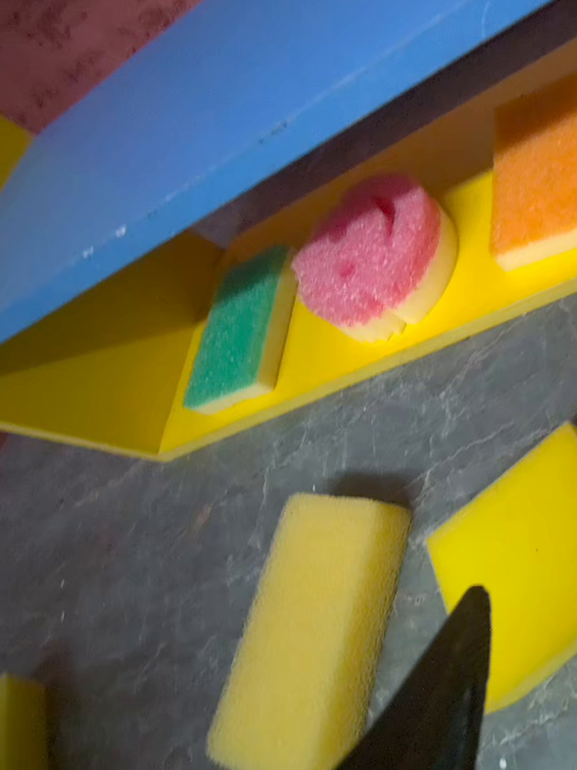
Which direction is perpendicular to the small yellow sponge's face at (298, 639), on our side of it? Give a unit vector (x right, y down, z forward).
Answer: [-0.79, -0.36, -0.50]
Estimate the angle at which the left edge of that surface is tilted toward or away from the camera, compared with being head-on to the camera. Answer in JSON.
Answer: {"direction": "away", "degrees": 52}
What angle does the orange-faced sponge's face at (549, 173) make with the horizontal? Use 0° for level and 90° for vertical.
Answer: 1°
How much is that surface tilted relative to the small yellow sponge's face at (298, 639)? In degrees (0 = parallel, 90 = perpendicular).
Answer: 1°
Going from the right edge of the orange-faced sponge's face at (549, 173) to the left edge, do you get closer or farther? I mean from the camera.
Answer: farther
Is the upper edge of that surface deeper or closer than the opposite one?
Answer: deeper
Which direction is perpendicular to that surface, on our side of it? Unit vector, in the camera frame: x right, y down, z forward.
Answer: [-0.78, -0.35, -0.52]
